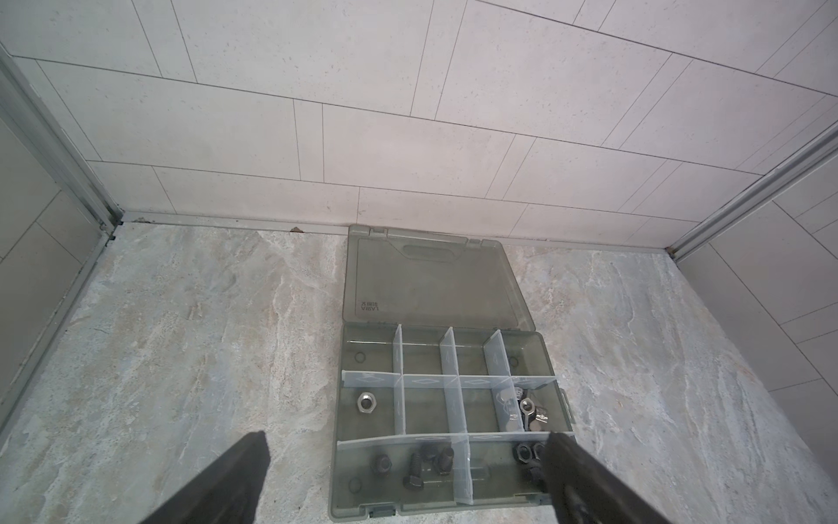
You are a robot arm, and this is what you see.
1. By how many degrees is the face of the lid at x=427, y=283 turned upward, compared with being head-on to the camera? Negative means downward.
35
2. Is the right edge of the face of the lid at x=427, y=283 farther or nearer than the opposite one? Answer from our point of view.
Farther.
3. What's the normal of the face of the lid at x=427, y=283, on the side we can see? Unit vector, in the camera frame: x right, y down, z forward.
x=0.23, y=-0.61, z=-0.76
